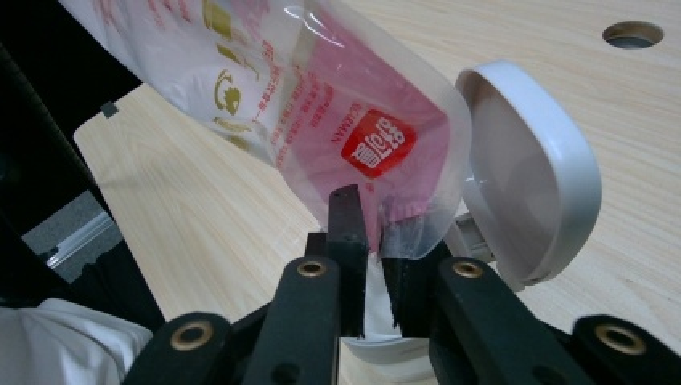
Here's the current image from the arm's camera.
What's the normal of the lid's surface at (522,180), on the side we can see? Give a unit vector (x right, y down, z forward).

(-0.96, 0.26, 0.11)

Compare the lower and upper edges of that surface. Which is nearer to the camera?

upper

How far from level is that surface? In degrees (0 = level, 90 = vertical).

90 degrees

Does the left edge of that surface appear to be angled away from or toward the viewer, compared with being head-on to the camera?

away

